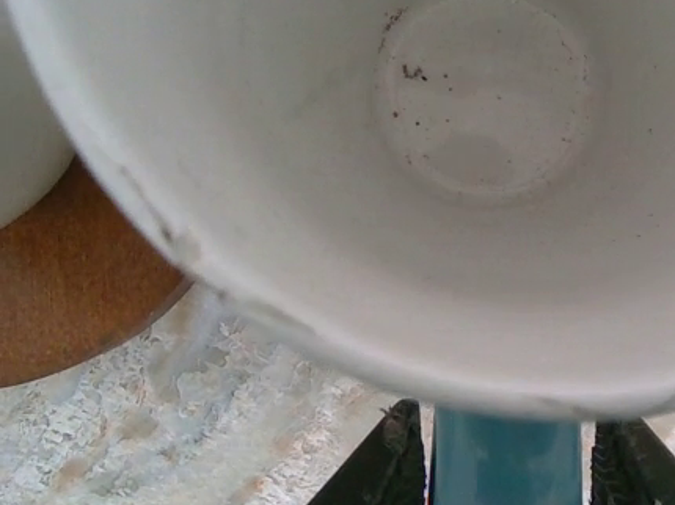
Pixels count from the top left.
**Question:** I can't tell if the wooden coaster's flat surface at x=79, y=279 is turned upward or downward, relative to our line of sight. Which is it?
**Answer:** Down.

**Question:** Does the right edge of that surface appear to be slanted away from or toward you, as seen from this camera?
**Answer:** Toward.

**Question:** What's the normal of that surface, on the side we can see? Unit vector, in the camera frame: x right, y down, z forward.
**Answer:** x=-0.10, y=0.12, z=-0.99

